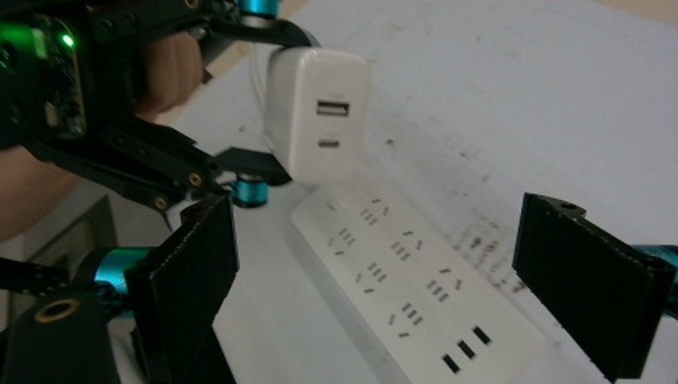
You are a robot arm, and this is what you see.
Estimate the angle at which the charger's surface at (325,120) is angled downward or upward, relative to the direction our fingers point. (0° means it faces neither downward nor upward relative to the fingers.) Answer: downward by 5°
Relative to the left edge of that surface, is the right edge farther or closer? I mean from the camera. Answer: farther
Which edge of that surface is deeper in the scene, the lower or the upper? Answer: the lower edge
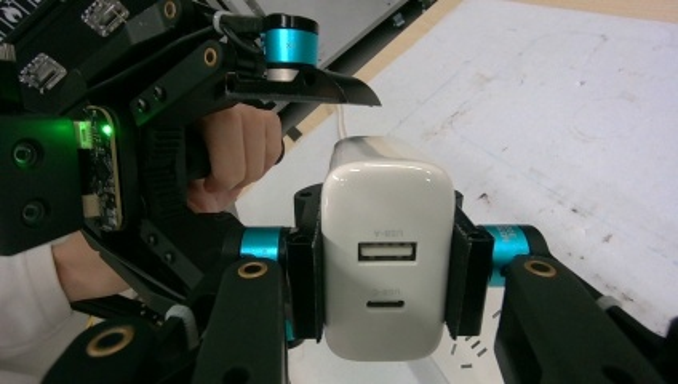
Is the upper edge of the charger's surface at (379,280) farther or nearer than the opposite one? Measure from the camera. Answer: nearer
